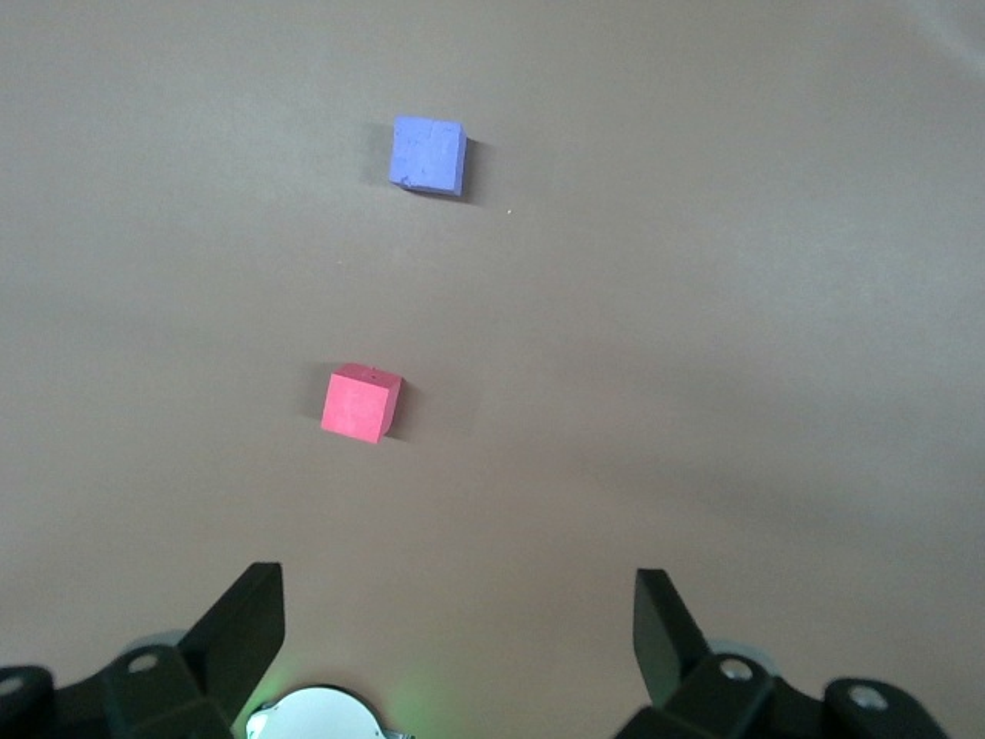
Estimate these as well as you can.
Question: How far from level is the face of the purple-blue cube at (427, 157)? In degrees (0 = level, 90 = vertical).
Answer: 0 degrees

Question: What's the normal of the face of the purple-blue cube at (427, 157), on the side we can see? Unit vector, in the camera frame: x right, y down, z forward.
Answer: (-0.05, 0.18, -0.98)

